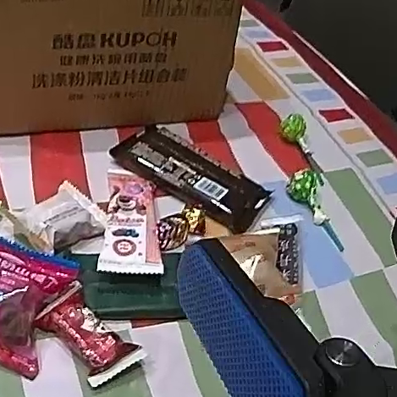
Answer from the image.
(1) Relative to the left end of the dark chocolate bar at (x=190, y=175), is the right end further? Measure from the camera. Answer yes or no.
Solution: No
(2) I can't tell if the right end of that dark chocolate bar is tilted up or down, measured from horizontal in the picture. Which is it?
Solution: Down
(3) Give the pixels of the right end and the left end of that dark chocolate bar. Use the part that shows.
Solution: (x=261, y=215) and (x=118, y=134)
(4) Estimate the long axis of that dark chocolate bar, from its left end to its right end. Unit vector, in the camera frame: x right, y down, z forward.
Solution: (0.84, 0.49, -0.24)
